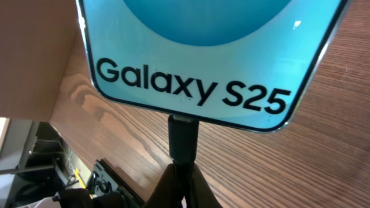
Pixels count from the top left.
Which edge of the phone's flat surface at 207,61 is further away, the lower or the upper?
the lower edge
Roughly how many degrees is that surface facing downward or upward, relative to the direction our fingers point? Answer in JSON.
{"direction": "down", "degrees": 3}
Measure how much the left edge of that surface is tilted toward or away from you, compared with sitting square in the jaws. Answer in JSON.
{"direction": "away", "degrees": 11}
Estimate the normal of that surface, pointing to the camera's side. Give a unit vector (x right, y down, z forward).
[-0.19, 0.45, -0.87]
